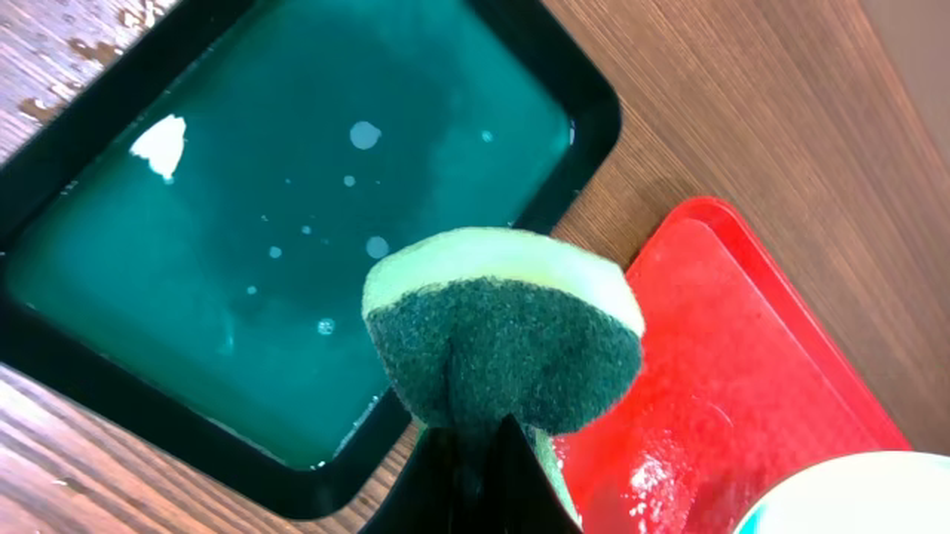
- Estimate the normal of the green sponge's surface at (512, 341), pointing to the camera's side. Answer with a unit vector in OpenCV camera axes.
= (0.13, 0.44, -0.89)
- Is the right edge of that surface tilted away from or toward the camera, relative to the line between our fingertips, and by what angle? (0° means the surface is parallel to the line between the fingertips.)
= 8° away
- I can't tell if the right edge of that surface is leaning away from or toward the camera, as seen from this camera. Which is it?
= Away
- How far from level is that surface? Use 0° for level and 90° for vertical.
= 27°
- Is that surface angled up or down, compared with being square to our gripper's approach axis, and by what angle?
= 1° down
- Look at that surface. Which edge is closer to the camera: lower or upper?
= Upper
